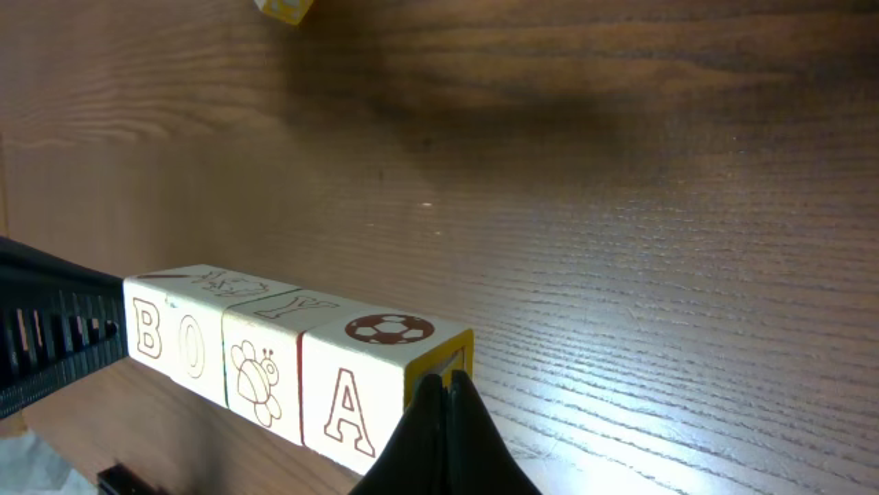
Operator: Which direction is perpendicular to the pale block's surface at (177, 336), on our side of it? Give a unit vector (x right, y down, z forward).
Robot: [-0.51, 0.09, -0.85]
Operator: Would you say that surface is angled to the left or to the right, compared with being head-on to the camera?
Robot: To the left
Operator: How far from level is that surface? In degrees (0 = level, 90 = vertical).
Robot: 2 degrees
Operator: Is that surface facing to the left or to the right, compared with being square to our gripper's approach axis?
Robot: To the left
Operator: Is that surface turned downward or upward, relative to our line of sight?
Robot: Downward
